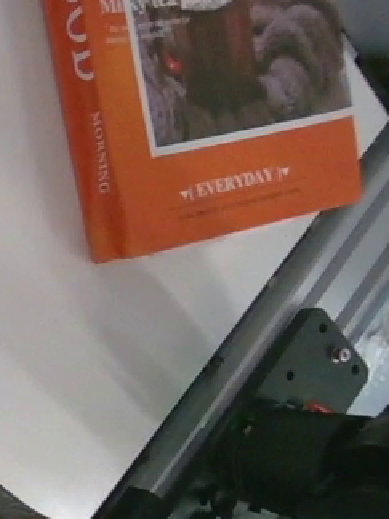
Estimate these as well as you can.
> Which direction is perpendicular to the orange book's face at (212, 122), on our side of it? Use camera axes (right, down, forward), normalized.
(0.69, -0.09, -0.72)
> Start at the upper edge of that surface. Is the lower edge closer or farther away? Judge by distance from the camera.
closer
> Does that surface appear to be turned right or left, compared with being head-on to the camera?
right
